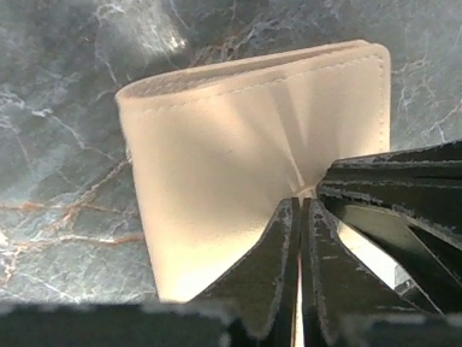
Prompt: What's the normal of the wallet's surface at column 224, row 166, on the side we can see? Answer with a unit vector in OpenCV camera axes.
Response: (0.27, 0.36, -0.89)

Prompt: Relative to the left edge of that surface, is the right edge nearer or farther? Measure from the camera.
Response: farther

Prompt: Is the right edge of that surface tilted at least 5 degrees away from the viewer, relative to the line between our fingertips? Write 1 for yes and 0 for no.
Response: 1

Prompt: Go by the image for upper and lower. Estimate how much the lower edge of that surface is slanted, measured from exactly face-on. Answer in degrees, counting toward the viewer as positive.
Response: -22

